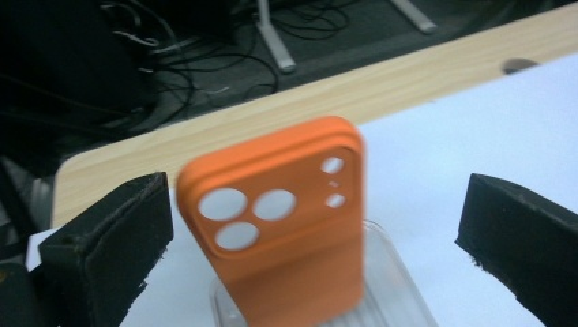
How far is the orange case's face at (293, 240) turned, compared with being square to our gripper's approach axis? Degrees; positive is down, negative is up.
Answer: 21
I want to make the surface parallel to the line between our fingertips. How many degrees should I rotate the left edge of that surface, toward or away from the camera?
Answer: Turn it away from the camera by 17 deg
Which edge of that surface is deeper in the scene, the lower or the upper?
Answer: Lower
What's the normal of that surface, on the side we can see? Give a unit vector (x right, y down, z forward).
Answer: (0.29, 0.59, -0.75)
